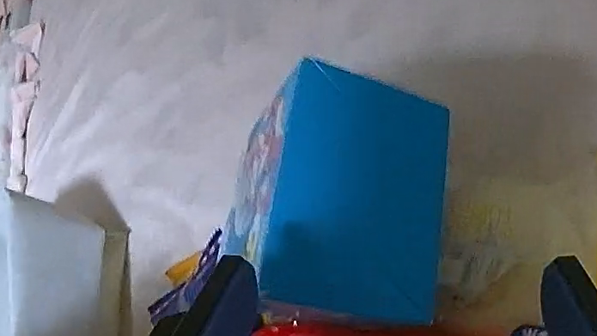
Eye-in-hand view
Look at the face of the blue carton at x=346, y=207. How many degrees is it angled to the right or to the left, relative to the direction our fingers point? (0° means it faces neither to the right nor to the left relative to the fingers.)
right by 24 degrees

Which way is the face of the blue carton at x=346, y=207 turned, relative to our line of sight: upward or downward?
up

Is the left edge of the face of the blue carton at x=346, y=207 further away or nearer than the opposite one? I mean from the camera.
nearer

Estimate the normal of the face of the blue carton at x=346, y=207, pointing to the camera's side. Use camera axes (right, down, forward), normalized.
x=0.17, y=-0.24, z=-0.96

